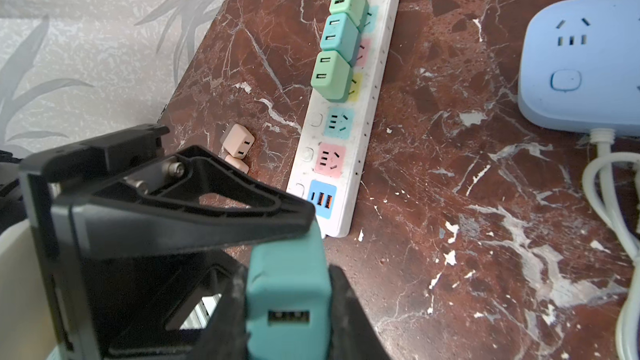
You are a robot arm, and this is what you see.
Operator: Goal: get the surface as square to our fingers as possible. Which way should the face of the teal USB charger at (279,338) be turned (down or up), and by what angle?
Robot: Turn it 27 degrees down
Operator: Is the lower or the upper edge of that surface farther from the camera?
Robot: Lower
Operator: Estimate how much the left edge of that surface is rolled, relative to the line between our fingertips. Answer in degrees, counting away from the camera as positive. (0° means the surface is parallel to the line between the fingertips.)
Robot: 0
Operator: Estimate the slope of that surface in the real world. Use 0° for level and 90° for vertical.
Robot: 41 degrees
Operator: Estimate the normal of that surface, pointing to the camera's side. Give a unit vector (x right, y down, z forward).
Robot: x=0.13, y=0.19, z=-0.97
